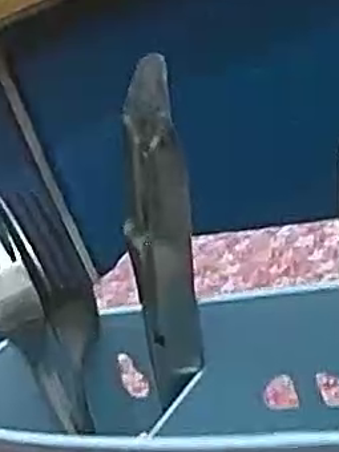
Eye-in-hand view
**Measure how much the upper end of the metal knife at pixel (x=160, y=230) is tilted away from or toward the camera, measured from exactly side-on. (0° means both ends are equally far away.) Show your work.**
Ends: upper (x=145, y=54); lower (x=182, y=406)
Axis, lower to upper (right, down, forward): (-0.10, -0.96, -0.25)
Result: 15 degrees toward

